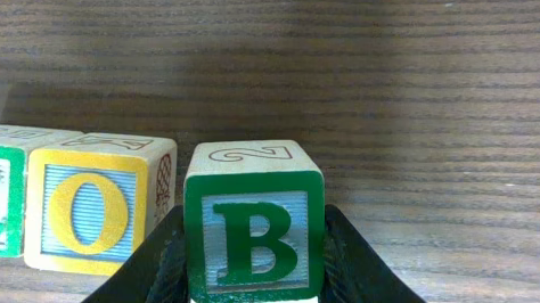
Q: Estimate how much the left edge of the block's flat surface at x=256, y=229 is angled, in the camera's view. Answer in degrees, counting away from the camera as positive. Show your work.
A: Normal (right, down, forward): (0.14, 0.18, -0.97)
Result: -7
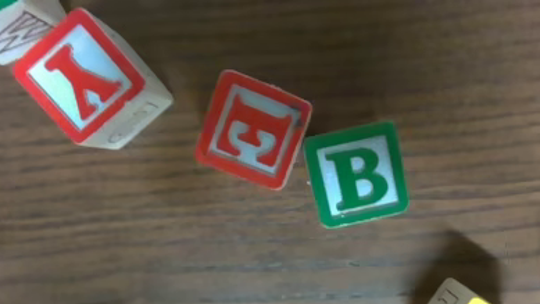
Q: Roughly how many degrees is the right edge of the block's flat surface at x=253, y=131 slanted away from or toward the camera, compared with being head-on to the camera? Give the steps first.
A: Normal (right, down, forward): (-0.07, -0.04, -1.00)
Result: 6 degrees toward
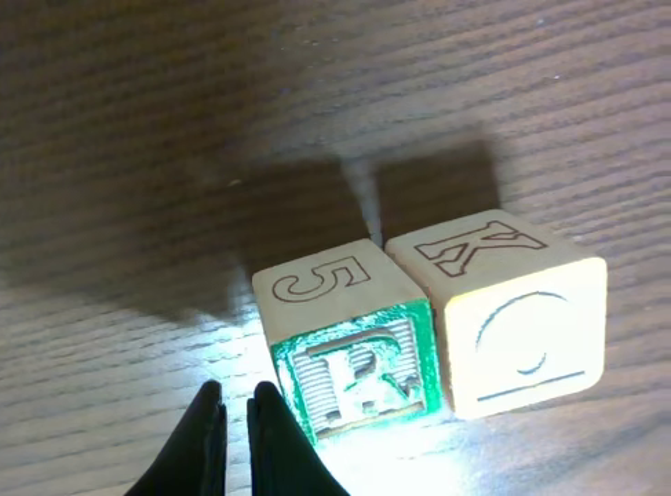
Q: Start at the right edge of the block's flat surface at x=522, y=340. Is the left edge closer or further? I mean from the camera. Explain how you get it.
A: Normal (right, down, forward): (0.26, 0.36, -0.90)
Result: Closer
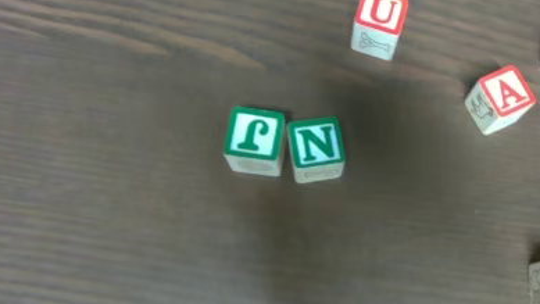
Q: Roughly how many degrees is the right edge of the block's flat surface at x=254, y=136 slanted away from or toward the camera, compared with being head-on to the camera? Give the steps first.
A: Normal (right, down, forward): (-0.08, -0.33, -0.94)
Result: 7 degrees toward
